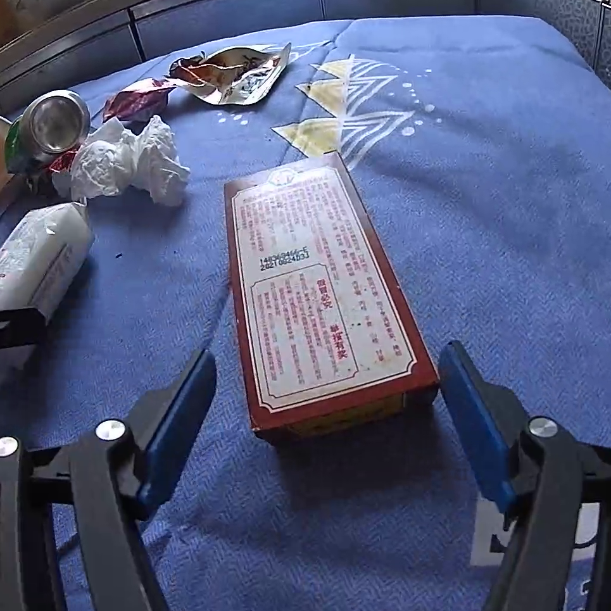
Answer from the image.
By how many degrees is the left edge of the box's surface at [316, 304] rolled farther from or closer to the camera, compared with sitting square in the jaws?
farther by 10 degrees
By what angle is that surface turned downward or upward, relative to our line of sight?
up by 34 degrees
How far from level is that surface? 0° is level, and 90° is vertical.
2 degrees
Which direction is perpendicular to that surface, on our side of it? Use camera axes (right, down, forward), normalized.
[-0.21, -0.54, -0.81]
